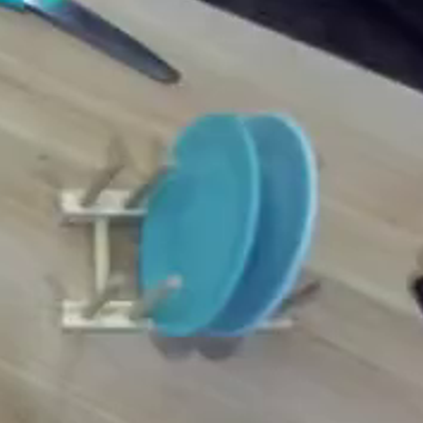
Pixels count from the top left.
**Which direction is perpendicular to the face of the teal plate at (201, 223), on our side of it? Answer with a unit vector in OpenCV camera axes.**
[-0.88, -0.14, -0.45]

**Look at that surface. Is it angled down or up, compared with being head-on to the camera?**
up

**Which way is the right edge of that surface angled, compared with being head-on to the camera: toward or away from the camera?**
toward the camera

